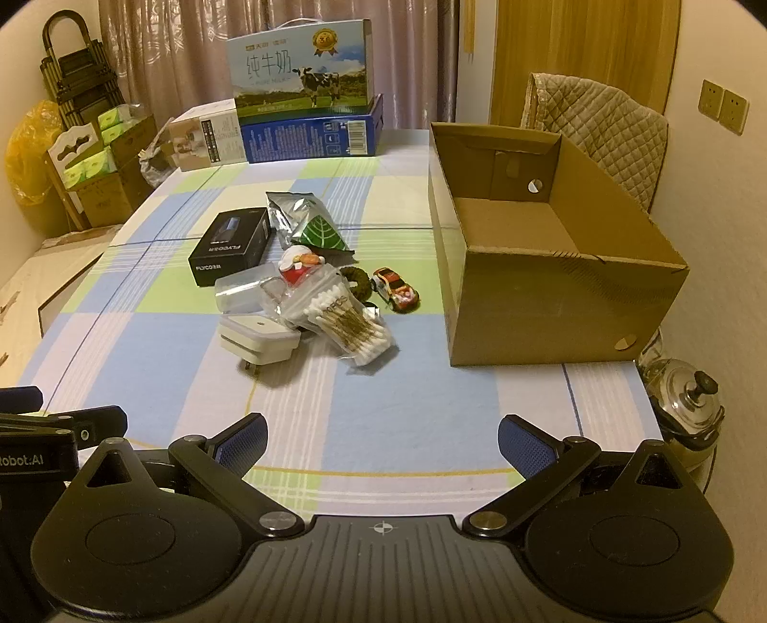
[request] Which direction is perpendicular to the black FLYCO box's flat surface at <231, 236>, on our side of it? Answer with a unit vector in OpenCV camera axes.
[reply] (0.01, -0.72, -0.69)
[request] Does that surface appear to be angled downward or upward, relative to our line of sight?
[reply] up
